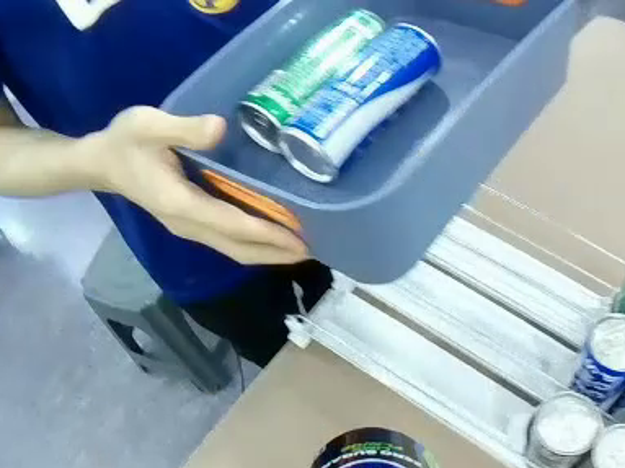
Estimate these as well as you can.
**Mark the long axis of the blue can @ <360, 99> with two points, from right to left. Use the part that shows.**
<429, 35> and <293, 166>

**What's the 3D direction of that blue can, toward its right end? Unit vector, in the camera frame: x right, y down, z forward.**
[0.63, -0.72, 0.28]

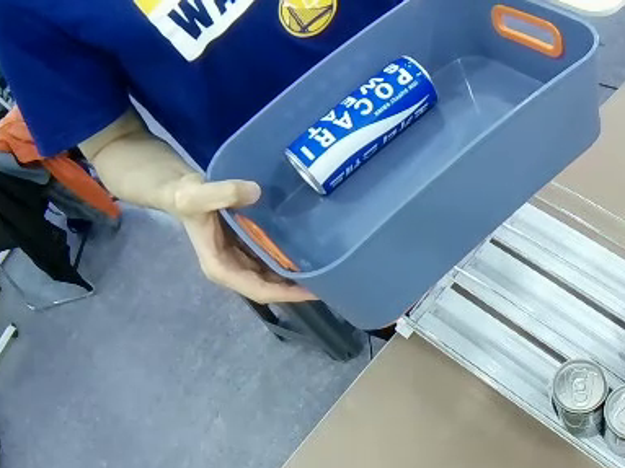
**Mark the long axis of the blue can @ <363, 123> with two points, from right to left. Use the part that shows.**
<425, 71> and <303, 177>

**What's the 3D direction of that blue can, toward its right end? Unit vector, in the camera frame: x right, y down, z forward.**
[0.71, -0.70, 0.01]

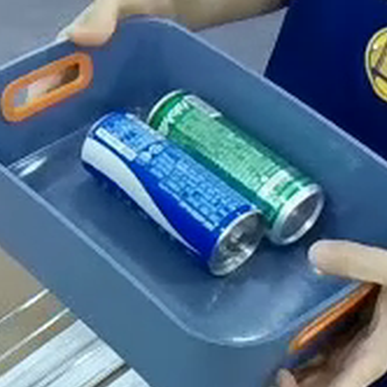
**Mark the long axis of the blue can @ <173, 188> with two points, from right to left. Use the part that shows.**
<252, 253> and <92, 126>

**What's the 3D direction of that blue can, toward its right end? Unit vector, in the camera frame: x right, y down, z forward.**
[0.69, 0.56, -0.45]

